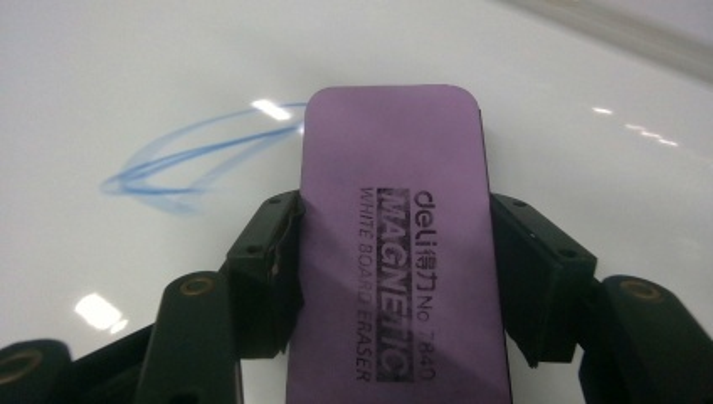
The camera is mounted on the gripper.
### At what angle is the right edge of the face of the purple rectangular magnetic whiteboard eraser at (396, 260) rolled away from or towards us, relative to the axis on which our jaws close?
4 deg towards

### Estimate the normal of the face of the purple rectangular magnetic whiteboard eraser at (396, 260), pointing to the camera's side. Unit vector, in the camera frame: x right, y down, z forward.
[-0.06, -0.27, -0.96]

